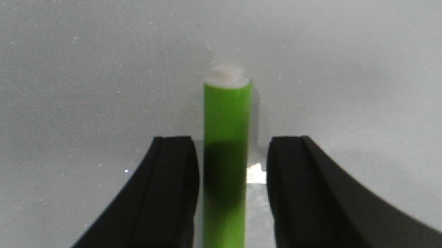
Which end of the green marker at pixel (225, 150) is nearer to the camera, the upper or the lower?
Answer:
The upper end.
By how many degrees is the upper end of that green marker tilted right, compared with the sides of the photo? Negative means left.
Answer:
1
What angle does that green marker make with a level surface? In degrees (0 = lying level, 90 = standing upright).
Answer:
3 degrees.
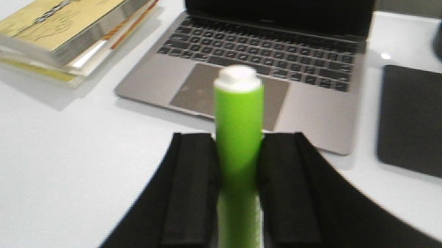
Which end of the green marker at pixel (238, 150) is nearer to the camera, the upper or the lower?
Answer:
The upper end.
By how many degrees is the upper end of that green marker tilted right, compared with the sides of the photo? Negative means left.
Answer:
0
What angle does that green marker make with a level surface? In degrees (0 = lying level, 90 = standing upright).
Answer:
67 degrees.
